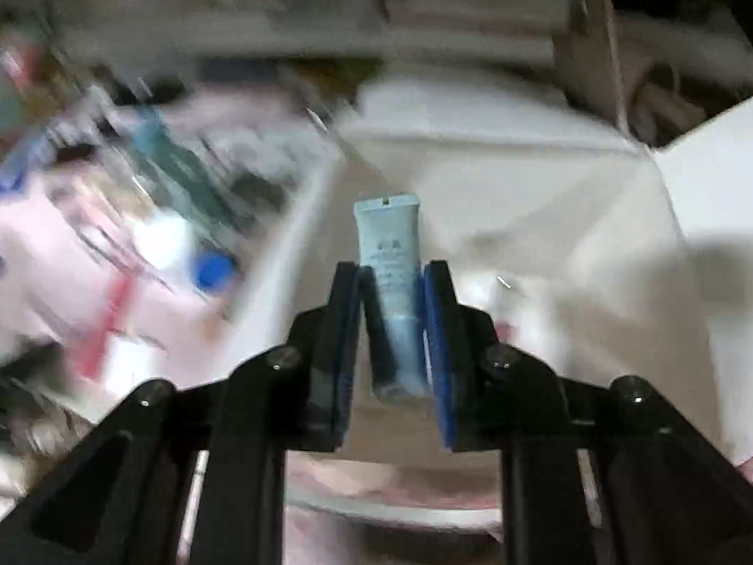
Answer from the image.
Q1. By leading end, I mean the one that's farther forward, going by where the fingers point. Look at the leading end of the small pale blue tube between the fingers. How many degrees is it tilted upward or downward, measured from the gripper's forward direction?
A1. 41 degrees up

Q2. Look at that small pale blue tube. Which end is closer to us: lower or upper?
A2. lower

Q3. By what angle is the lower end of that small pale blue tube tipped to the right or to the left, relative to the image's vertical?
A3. 3 degrees right

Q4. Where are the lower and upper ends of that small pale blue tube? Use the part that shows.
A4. (402,399) and (390,195)

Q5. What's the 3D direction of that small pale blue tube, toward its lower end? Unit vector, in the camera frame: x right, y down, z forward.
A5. [0.04, 0.95, -0.31]

